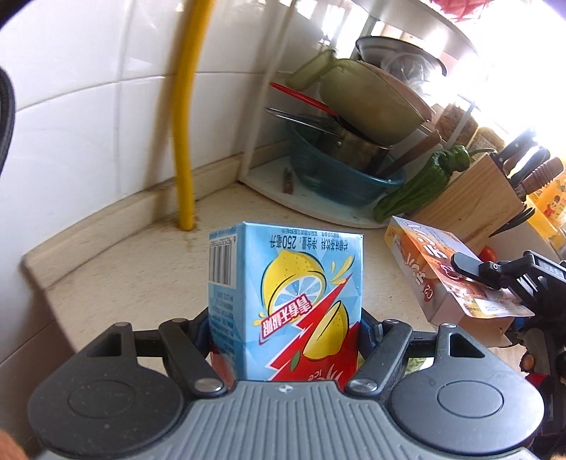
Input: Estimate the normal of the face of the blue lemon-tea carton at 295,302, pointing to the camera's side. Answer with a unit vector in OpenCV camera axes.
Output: (0.48, -0.07, -0.87)
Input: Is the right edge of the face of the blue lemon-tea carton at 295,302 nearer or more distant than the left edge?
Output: more distant
